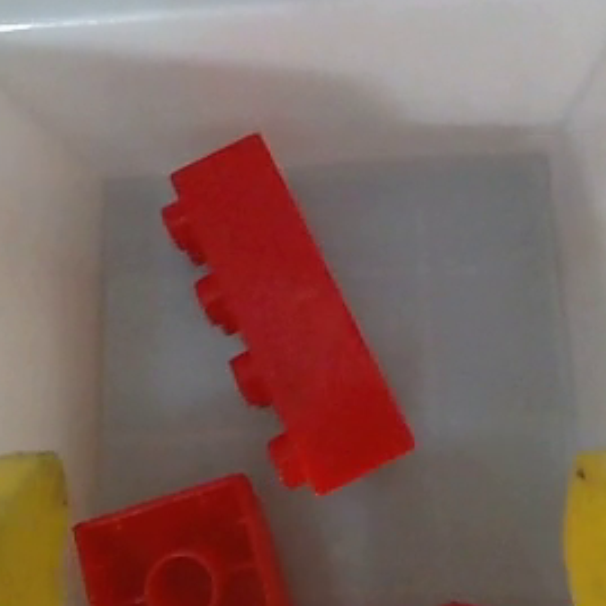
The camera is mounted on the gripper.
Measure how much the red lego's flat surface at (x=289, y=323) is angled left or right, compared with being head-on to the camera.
6° left

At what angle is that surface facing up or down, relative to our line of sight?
7° up

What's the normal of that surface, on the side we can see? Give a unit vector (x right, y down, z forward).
[-0.09, -0.14, -0.99]

